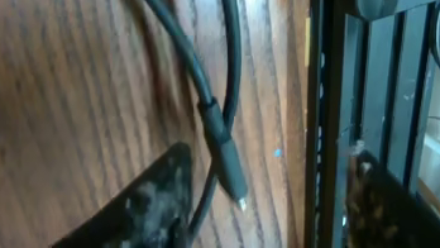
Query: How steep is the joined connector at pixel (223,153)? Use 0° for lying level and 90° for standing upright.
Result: 4 degrees
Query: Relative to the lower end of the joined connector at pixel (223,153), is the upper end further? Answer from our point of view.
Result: No
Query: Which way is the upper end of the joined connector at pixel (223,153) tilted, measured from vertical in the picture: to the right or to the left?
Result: Left
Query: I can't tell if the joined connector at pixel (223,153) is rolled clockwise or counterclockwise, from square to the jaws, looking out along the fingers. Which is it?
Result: CCW
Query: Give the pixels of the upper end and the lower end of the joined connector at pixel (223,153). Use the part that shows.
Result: (205,101) and (243,207)
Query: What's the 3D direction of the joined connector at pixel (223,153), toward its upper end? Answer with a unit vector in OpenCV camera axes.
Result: (-0.27, -0.75, -0.60)
